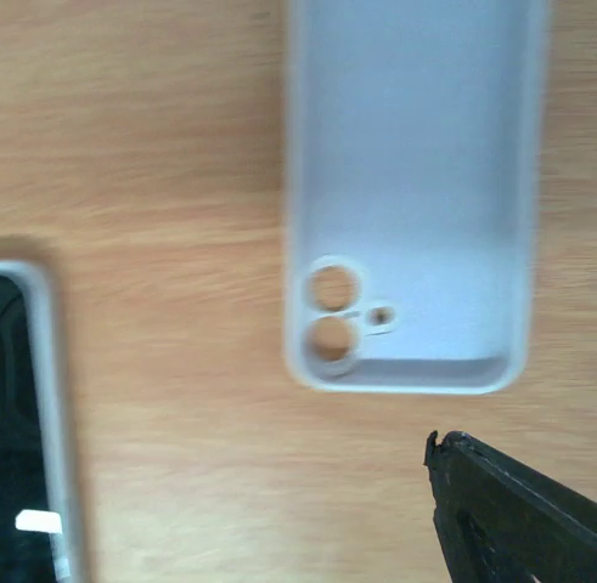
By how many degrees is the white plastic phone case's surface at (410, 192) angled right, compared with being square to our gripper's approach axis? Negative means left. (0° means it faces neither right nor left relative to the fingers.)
-9
